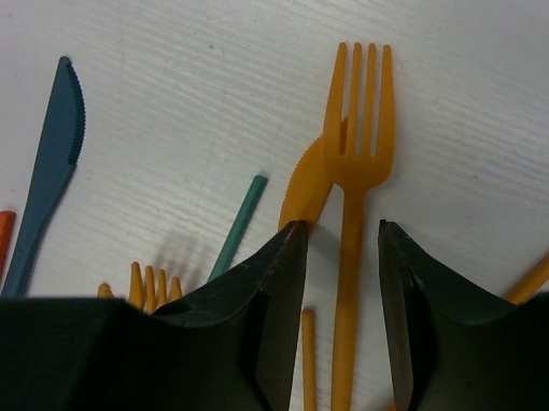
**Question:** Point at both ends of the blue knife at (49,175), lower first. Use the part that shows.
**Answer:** (15,296) and (81,62)

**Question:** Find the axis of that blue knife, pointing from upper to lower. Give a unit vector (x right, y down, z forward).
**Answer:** (-0.35, 0.88, 0.32)

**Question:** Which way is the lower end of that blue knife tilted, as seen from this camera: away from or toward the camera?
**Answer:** away

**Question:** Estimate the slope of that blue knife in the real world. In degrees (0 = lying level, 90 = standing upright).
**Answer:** 1 degree

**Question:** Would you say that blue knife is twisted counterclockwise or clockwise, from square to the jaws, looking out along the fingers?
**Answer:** clockwise

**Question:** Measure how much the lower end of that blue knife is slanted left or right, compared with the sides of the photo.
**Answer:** 16 degrees left

